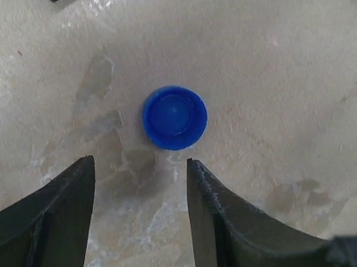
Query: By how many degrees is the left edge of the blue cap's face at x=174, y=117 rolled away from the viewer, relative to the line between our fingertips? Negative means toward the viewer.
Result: -5
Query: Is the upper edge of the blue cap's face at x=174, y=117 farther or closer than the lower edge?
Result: Closer
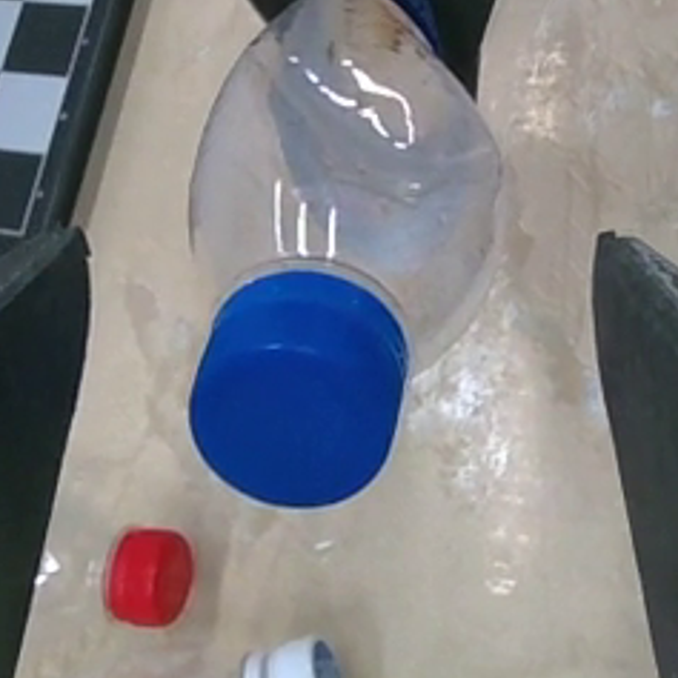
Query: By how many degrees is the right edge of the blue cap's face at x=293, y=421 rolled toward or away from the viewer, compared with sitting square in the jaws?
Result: Toward by 4°
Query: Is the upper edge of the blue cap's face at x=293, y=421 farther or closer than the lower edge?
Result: Closer
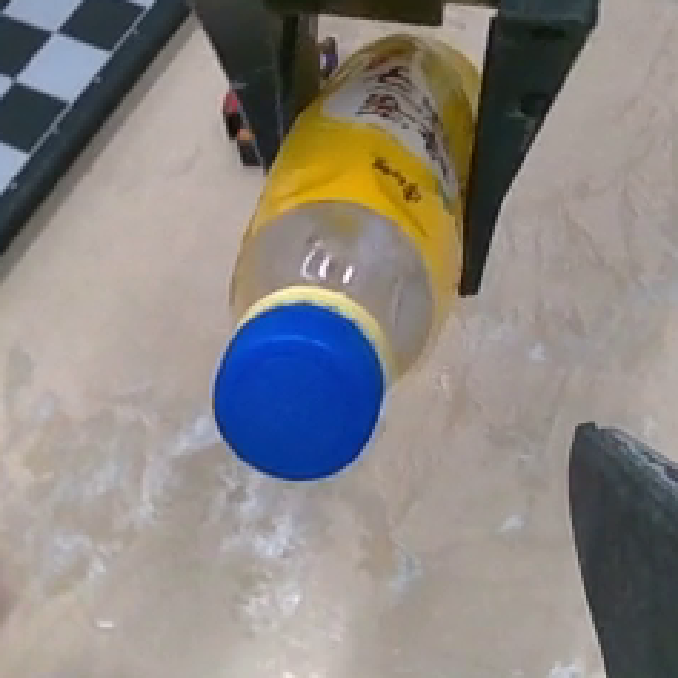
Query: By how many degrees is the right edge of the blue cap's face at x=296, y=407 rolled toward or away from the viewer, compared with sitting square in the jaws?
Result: Toward by 9°
